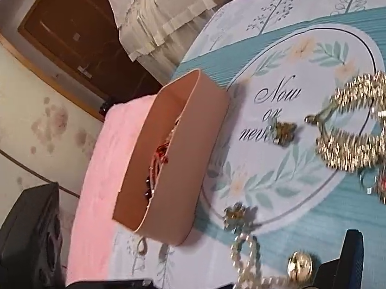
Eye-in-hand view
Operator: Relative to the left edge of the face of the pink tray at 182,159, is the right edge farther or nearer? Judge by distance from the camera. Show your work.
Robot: Normal (right, down, forward): (0.51, -0.07, -0.86)
Result: Farther
